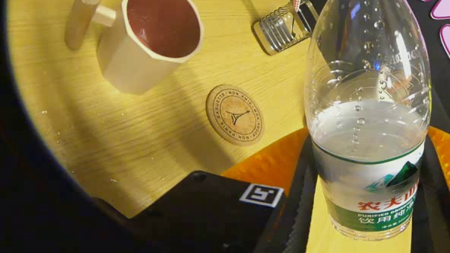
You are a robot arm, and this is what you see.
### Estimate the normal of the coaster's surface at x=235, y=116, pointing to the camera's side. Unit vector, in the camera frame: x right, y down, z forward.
[0.52, -0.31, -0.80]

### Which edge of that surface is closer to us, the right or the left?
The left edge

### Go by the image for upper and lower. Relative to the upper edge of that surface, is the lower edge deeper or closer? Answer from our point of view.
Closer

